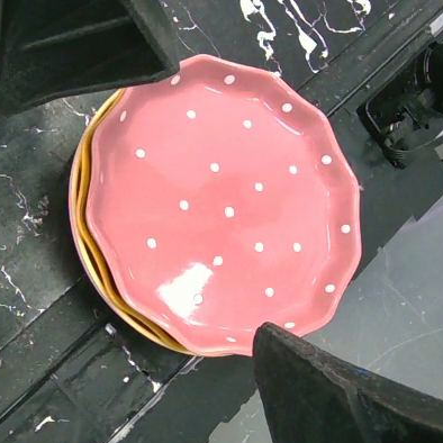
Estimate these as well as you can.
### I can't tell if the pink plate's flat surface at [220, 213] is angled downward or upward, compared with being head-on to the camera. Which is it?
Up

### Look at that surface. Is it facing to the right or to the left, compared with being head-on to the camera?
Right

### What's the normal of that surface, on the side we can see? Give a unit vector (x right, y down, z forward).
(0.49, -0.23, -0.84)

